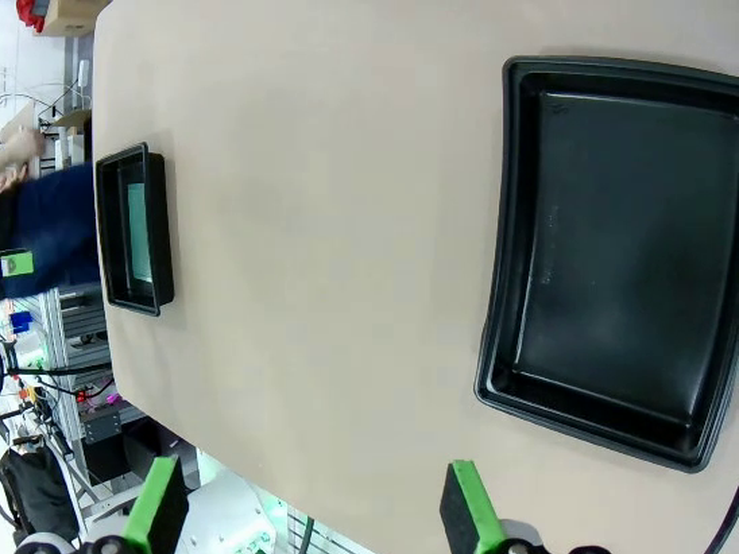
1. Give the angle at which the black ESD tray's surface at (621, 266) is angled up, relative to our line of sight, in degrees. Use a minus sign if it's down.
-5
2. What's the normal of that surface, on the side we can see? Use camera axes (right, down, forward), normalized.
x=-0.59, y=0.13, z=-0.80
